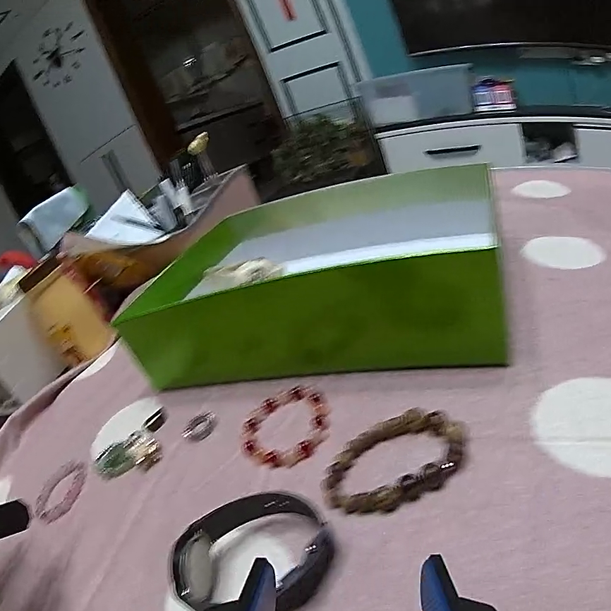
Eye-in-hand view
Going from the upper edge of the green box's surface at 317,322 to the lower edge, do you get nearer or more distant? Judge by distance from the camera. More distant
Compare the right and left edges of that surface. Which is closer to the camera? Right
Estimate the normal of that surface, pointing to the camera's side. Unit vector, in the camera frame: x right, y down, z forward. [-0.31, 0.54, -0.78]
